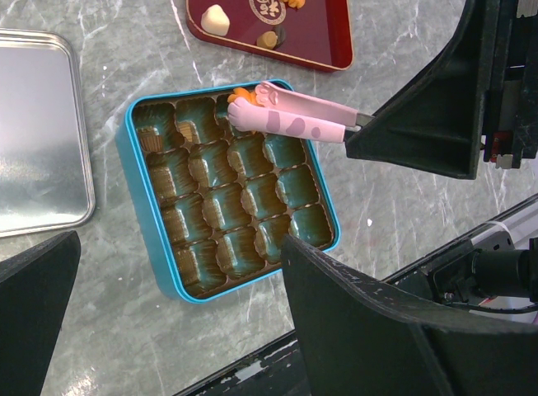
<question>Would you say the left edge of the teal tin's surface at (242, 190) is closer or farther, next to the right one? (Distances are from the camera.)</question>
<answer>Closer.</answer>
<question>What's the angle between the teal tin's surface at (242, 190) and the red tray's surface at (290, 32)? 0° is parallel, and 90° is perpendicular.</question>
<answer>13 degrees.</answer>
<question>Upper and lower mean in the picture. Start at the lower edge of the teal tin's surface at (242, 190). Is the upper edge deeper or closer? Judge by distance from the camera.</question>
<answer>Deeper.</answer>
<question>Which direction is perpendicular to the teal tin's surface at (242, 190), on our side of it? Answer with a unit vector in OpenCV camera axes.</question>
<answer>(0.37, -0.13, -0.92)</answer>
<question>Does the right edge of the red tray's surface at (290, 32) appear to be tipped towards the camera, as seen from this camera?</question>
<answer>No.</answer>
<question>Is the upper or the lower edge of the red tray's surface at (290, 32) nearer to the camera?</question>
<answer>The lower edge.</answer>
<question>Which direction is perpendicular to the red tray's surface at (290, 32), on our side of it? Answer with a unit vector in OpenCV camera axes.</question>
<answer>(0.56, -0.19, -0.81)</answer>
